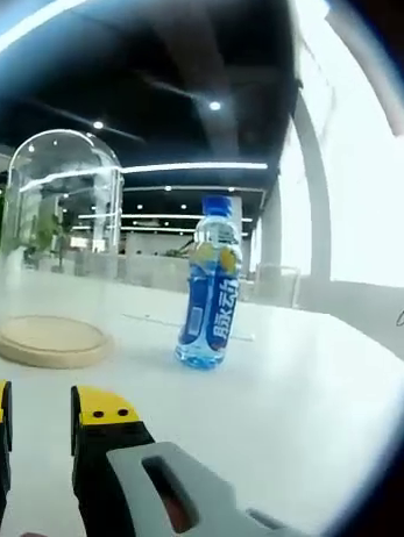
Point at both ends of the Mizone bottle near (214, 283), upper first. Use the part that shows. (218, 195) and (195, 368)
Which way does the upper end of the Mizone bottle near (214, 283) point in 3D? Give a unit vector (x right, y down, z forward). x=0.11, y=-0.99, z=0.02
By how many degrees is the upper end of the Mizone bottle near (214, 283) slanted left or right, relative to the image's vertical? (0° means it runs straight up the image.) right by 7 degrees
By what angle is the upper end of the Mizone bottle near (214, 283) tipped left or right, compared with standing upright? right by 1 degree
